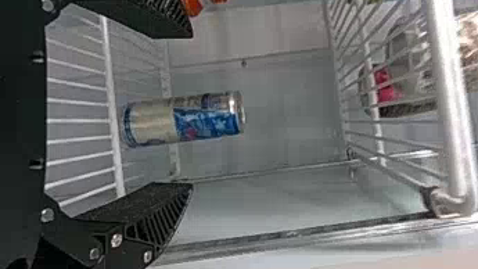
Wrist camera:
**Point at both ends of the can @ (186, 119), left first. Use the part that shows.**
(120, 128) and (244, 112)

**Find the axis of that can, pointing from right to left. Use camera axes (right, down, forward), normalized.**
x=-0.97, y=0.12, z=0.20

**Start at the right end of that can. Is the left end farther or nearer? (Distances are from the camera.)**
farther

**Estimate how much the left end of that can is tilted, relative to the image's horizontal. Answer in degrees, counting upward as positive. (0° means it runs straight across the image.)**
-7

